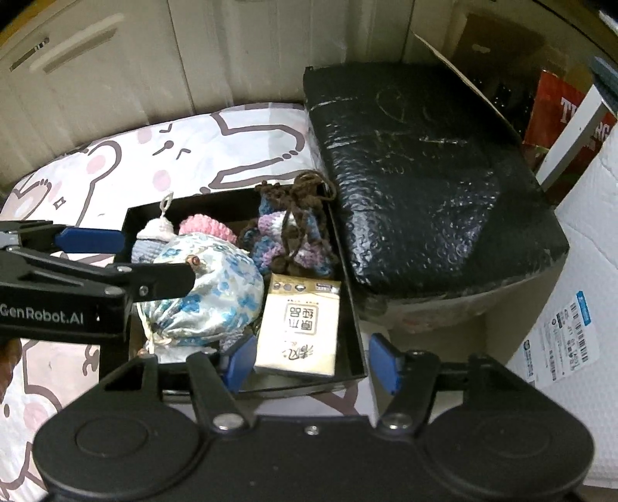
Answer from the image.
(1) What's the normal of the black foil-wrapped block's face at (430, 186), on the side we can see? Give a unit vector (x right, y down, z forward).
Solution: (-0.05, -0.45, -0.89)
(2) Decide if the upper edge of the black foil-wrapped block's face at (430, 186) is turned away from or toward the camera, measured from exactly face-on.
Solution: away
